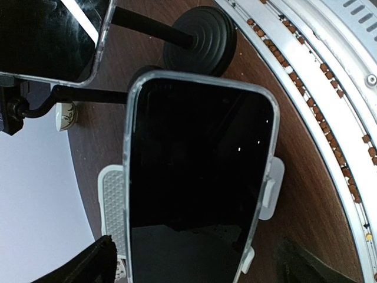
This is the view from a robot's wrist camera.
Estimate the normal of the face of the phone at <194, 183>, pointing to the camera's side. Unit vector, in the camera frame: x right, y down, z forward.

x=0.11, y=0.18, z=-0.98

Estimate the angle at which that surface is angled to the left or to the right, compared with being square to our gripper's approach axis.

right by 9°

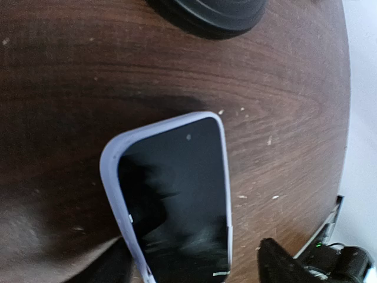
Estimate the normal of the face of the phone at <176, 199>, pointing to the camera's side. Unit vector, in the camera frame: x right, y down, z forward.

x=0.61, y=0.12, z=-0.79

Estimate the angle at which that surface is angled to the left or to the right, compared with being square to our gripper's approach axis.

right by 40°

